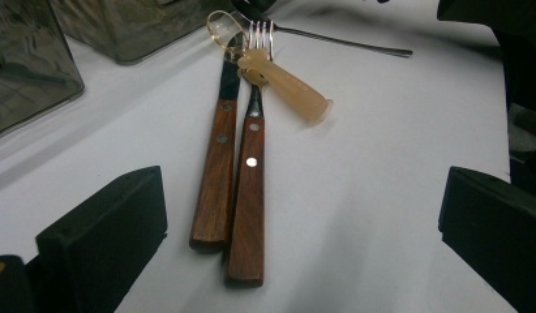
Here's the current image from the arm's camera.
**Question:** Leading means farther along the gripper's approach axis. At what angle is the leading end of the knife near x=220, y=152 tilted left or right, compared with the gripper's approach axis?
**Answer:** 3° left

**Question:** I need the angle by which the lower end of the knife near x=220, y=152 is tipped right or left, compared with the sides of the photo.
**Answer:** 7° left

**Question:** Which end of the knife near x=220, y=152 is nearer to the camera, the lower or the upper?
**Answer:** Lower

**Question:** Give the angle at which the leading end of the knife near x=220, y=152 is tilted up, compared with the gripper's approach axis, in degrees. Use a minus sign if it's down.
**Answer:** 29

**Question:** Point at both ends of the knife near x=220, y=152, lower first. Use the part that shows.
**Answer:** x=208, y=252 and x=233, y=52

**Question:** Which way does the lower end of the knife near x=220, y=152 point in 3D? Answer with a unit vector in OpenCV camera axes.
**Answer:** x=0.02, y=0.73, z=-0.68

